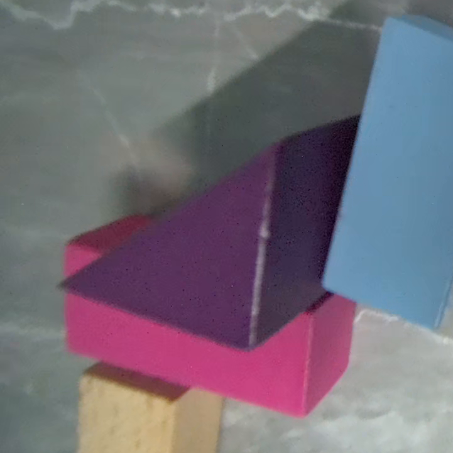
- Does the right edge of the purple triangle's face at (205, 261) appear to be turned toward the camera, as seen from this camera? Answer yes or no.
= yes
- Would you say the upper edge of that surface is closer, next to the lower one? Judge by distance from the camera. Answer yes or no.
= yes
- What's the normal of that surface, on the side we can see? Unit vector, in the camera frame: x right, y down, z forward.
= x=-0.67, y=0.31, z=-0.67
